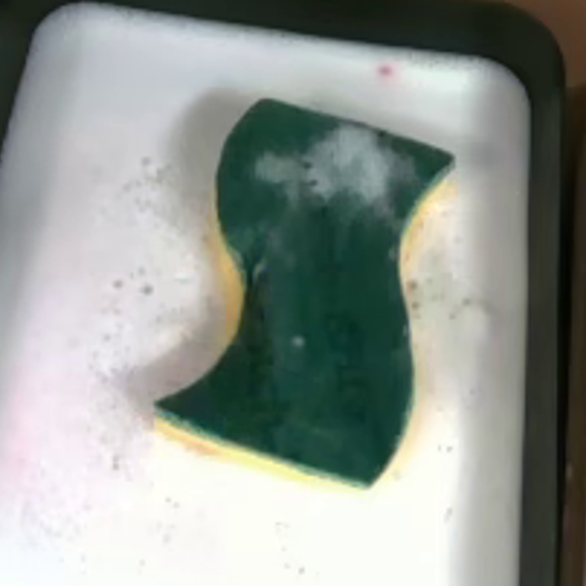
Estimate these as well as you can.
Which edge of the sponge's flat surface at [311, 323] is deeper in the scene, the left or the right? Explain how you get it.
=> Normal (right, down, forward): x=0.13, y=-0.38, z=-0.92
Result: The right edge.
